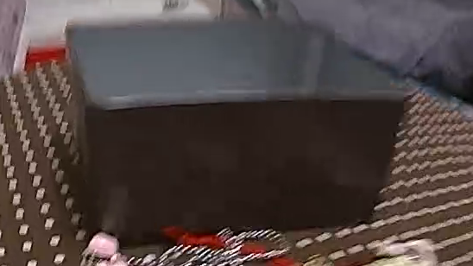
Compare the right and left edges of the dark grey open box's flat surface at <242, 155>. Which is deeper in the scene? The right edge.
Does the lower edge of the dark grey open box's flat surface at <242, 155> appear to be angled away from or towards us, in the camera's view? Away from us.
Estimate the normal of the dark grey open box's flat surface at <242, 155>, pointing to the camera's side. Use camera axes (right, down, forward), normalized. x=0.34, y=0.48, z=-0.81
